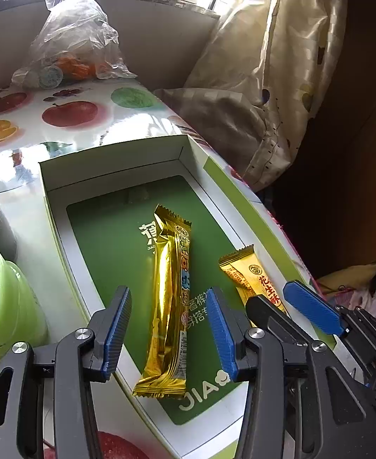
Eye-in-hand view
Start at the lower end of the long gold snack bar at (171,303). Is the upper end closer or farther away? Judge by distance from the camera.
Farther away.
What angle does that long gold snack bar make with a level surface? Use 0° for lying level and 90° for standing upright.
1 degree.
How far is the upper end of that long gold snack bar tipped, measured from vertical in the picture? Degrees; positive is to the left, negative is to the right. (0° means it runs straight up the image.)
-4
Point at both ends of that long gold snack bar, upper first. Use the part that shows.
(176,205) and (164,399)
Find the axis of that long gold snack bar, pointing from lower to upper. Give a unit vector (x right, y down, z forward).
[0.01, -0.83, 0.55]
